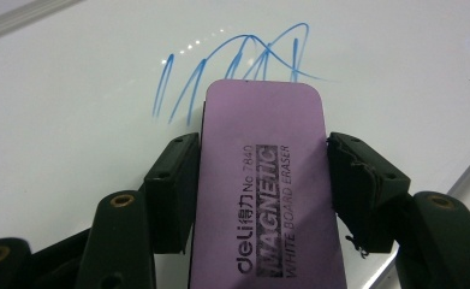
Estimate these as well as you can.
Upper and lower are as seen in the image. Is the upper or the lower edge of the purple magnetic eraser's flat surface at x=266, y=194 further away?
upper
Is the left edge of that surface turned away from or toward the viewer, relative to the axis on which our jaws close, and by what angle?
3 degrees toward
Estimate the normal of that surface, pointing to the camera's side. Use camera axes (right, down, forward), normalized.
(0.03, -0.44, -0.90)
